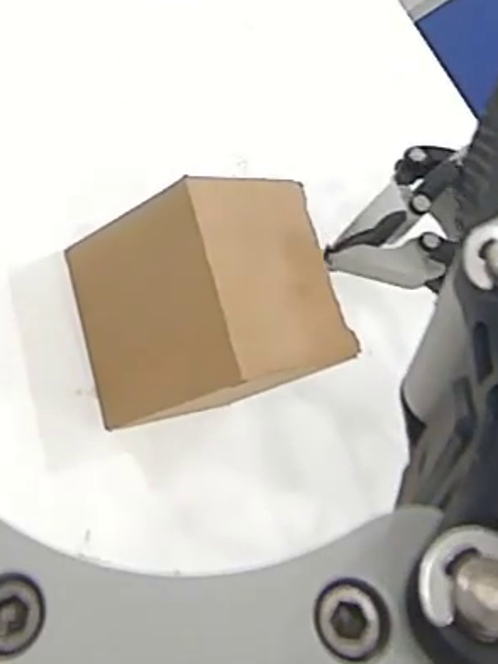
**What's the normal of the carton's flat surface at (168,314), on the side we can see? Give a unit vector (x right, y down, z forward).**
[-0.58, 0.13, -0.81]

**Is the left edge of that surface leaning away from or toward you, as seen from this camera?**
away from me

